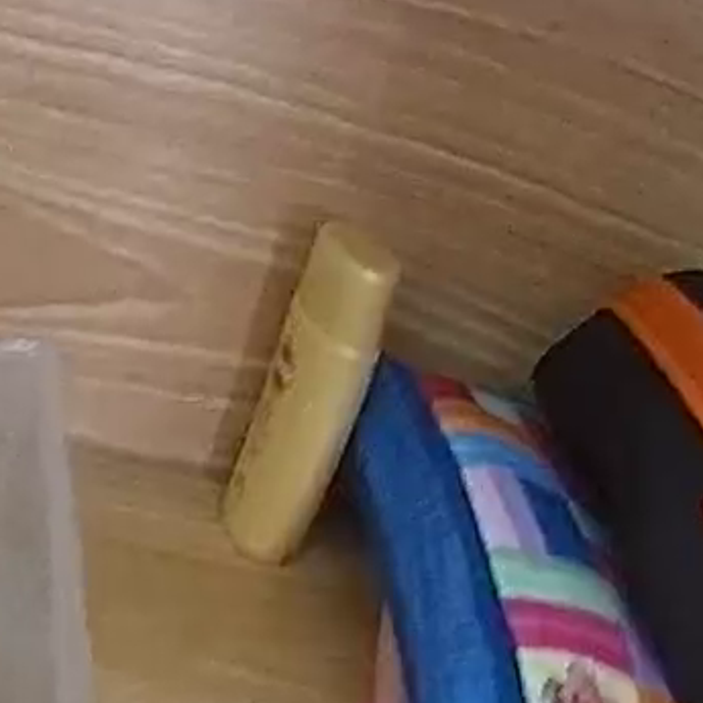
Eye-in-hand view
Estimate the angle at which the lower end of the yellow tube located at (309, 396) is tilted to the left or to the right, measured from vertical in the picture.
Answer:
To the left by 19°.
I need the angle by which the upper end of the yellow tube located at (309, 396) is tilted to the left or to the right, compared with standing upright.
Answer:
To the left by 1°.
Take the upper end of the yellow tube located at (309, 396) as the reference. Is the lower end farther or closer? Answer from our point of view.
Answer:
Farther.
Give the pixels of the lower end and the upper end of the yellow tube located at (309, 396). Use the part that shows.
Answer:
(249, 559) and (361, 231)
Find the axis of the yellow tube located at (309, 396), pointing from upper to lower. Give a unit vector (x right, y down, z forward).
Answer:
(-0.33, 0.87, 0.36)
